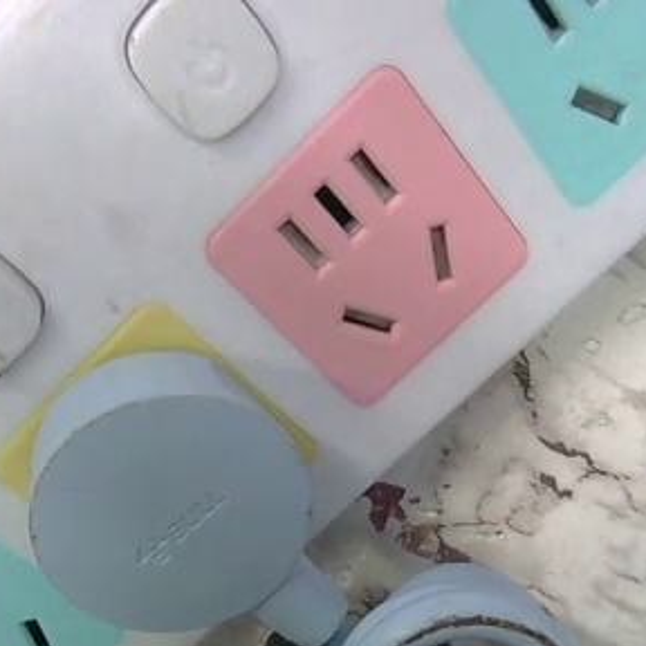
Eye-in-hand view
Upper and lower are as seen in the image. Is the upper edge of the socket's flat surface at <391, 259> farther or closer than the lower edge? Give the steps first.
Normal (right, down, forward): x=0.17, y=0.30, z=-0.94
Result: Closer.
